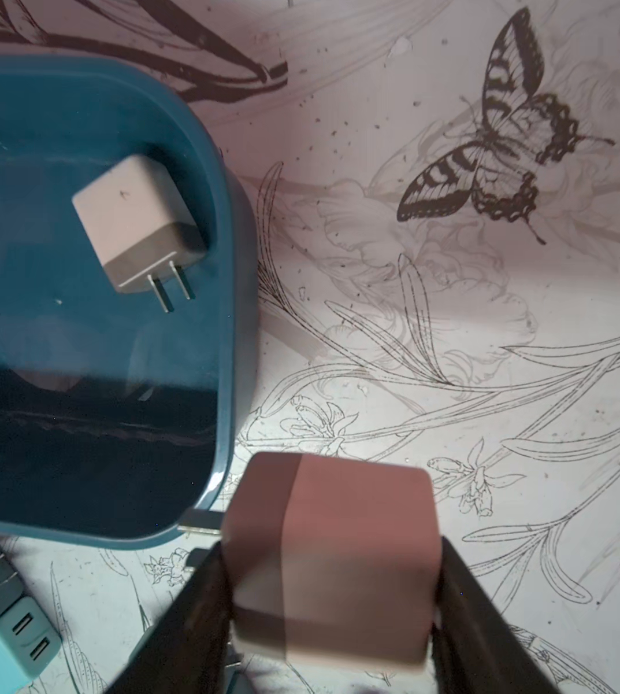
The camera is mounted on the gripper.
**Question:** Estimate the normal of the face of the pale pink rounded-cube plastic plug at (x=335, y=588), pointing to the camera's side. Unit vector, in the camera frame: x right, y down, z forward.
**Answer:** x=-0.16, y=0.26, z=-0.95

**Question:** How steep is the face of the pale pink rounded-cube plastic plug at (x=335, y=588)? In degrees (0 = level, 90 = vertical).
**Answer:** 5°

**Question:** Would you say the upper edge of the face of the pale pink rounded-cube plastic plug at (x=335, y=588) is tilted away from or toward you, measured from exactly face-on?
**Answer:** toward

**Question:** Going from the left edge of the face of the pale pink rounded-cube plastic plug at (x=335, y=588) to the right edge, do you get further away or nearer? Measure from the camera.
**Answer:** nearer

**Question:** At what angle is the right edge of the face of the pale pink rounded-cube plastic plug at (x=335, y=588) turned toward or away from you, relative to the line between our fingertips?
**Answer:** 6° toward

